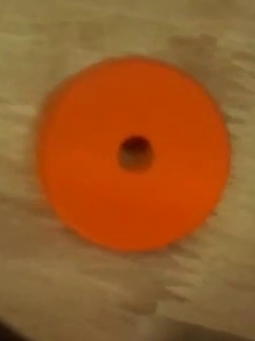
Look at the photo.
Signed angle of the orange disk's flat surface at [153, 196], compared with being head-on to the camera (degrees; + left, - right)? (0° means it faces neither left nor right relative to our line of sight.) -13
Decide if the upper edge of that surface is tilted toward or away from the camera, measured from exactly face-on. toward
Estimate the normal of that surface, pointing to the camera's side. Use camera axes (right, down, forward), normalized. [0.20, 0.21, -0.96]
